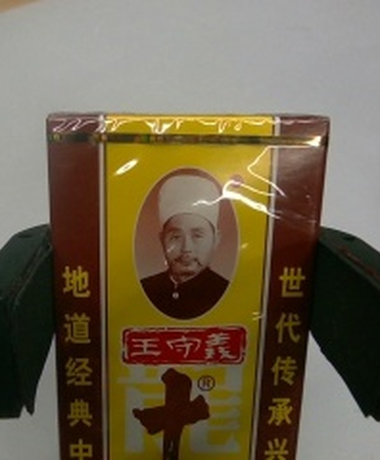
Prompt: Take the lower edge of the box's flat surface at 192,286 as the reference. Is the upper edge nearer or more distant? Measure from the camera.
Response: Nearer.

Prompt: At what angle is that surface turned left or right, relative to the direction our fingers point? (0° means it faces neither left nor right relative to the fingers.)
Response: 0°.

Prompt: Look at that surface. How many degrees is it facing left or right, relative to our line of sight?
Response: Right by 8°.

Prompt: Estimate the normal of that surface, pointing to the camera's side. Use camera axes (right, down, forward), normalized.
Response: [0.12, 0.18, -0.98]

